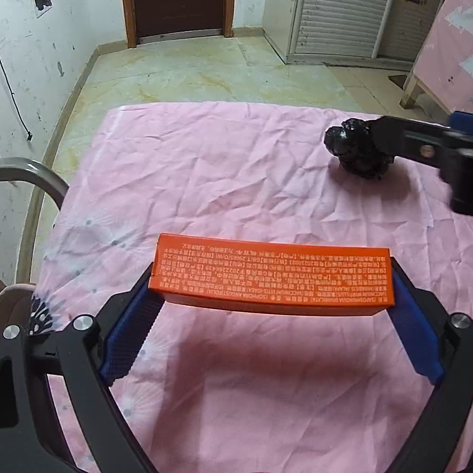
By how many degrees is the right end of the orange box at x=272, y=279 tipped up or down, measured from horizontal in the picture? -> 3° down
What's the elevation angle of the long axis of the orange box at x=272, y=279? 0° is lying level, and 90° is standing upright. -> 5°
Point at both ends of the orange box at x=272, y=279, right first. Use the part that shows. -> x=394, y=280 and x=151, y=266
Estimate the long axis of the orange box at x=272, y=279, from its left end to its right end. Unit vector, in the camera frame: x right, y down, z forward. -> [0.99, 0.07, -0.12]
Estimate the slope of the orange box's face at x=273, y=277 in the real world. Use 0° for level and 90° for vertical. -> 8°
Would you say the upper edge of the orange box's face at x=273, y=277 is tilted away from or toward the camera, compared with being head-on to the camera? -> Away
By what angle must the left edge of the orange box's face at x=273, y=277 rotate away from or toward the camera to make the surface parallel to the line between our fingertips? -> Turn it 1° away from the camera
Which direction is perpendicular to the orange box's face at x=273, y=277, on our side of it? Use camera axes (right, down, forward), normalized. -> [-0.08, -0.40, -0.91]
